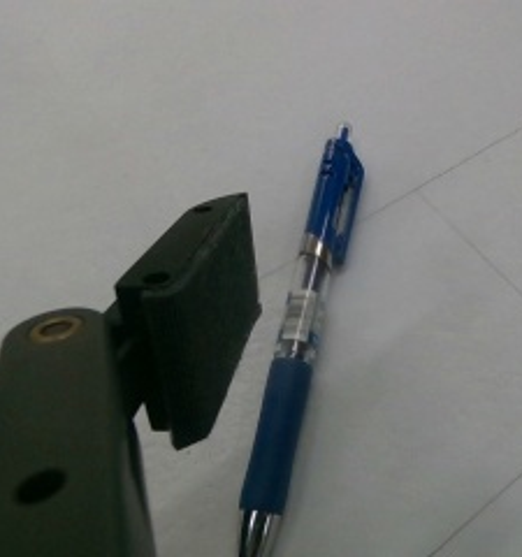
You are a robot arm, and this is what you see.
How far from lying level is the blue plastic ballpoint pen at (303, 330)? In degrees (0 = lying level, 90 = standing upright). 1°
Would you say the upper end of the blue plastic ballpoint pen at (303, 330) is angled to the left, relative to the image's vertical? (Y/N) N
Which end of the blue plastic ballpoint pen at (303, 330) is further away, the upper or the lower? upper
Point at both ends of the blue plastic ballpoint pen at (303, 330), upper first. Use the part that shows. (354, 126) and (246, 556)
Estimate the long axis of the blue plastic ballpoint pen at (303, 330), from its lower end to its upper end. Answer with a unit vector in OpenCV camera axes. x=0.26, y=-0.83, z=0.49
